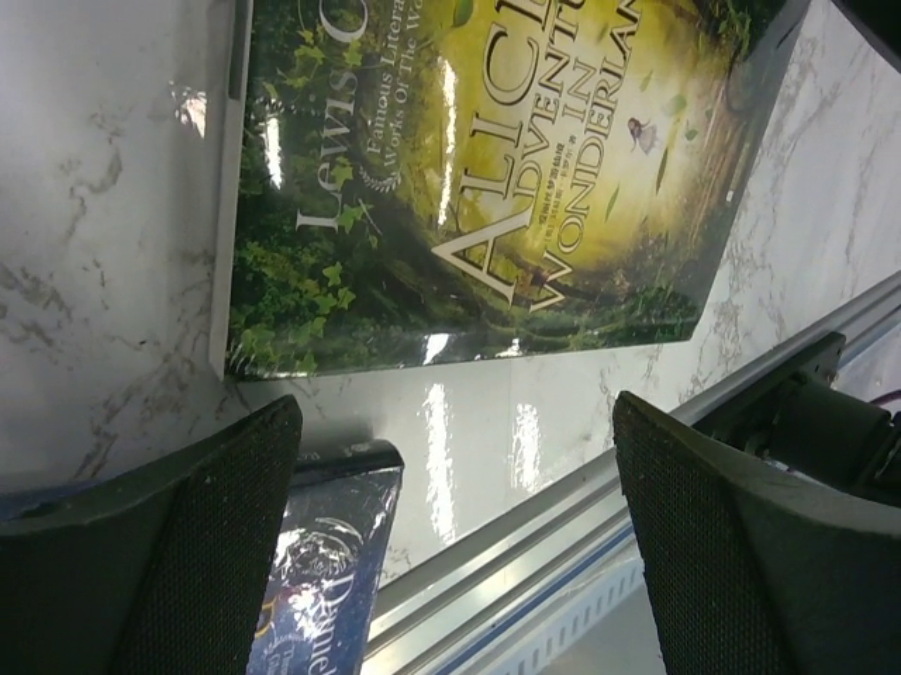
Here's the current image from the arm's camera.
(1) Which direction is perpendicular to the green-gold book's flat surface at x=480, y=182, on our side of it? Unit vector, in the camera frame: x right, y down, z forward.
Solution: (0.59, 0.36, -0.73)
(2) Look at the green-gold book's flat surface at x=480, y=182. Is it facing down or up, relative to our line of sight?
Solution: Down.
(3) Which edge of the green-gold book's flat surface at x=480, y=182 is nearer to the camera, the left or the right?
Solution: Left.
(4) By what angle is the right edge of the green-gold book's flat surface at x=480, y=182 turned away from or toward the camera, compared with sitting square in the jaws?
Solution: Away by 37 degrees.
